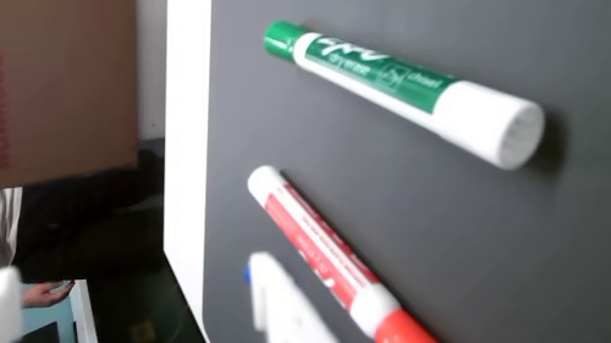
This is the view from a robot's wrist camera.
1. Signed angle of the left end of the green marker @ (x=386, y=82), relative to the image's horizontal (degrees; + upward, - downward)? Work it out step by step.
Ends: left (x=266, y=30); right (x=536, y=147)
Result: 23
